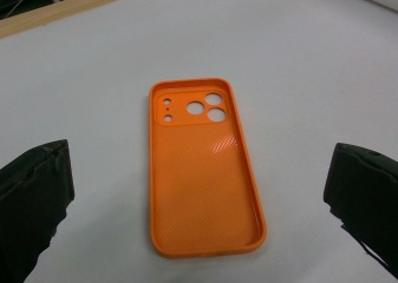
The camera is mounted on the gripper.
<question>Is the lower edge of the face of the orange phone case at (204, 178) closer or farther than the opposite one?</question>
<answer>closer</answer>
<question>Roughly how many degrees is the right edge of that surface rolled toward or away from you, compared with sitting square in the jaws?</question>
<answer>toward me by 1 degree</answer>
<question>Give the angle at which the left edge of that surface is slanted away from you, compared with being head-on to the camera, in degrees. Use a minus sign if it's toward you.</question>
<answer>-5</answer>
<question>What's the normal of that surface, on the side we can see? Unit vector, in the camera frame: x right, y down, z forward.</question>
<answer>[0.05, -0.57, -0.82]</answer>
